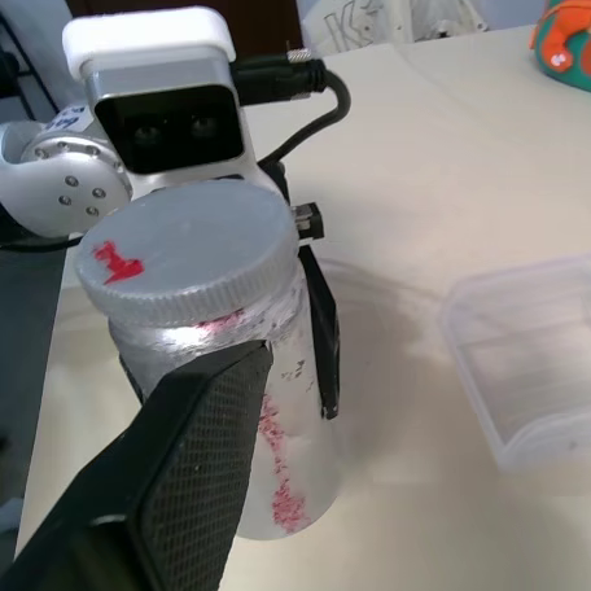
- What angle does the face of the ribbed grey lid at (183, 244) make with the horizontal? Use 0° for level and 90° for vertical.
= 2°.
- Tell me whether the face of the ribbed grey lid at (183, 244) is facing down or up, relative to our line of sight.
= Up.
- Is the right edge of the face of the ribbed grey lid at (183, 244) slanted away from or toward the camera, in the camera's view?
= Toward.
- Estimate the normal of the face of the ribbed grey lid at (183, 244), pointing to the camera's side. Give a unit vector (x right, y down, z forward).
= x=-0.19, y=-0.72, z=-0.67
